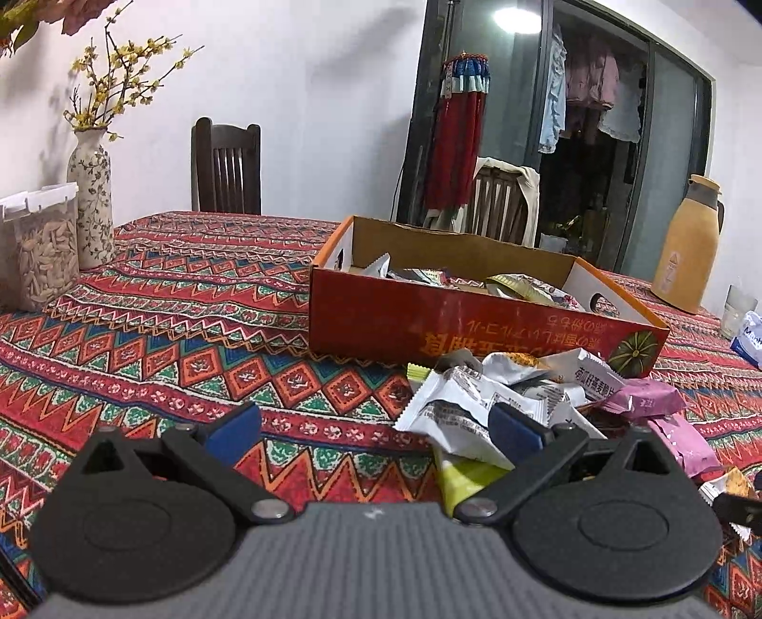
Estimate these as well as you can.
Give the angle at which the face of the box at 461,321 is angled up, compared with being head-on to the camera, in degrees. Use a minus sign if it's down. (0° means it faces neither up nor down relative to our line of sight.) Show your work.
Normal (right, down, forward): (-0.06, 0.45, -0.89)
Result: -29

